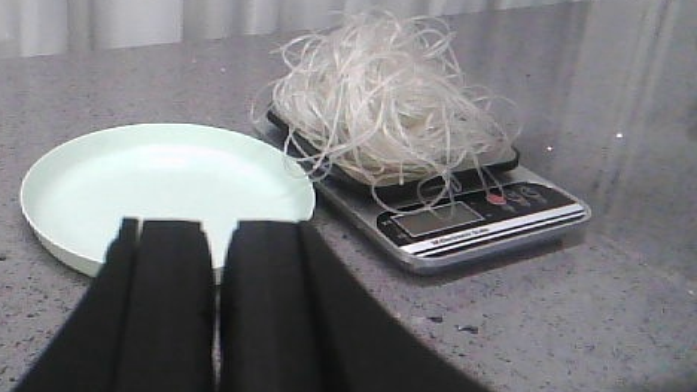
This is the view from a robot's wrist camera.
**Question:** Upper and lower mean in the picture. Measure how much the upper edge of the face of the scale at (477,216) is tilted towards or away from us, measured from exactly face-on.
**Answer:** away by 58°

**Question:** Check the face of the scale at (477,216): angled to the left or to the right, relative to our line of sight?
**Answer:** right

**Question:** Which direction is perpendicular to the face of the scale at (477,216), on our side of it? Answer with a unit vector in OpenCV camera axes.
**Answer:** x=0.17, y=-0.83, z=-0.53

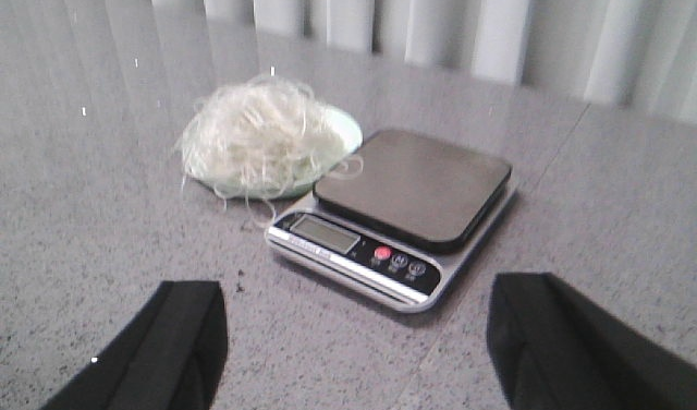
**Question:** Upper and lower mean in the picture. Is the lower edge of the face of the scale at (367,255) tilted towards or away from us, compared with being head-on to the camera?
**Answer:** towards

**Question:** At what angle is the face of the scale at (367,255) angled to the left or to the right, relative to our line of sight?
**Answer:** left by 4°

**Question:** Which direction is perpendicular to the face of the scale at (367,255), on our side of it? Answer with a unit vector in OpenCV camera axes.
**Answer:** x=-0.07, y=-0.75, z=-0.65

